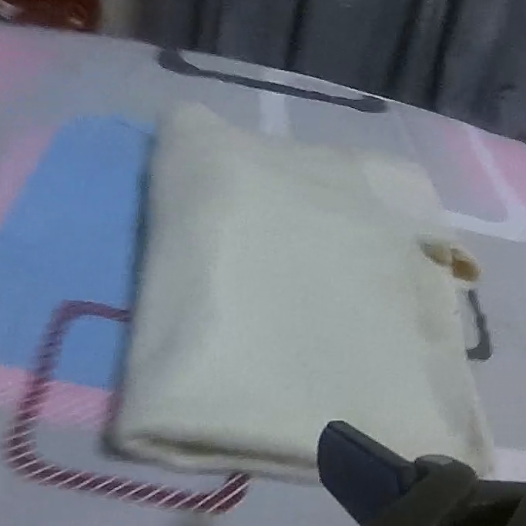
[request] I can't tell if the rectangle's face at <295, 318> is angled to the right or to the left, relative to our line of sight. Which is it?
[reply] to the right
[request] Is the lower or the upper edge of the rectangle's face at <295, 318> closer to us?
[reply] the lower edge
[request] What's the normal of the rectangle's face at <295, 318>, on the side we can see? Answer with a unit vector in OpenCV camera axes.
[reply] [0.28, -0.68, -0.68]
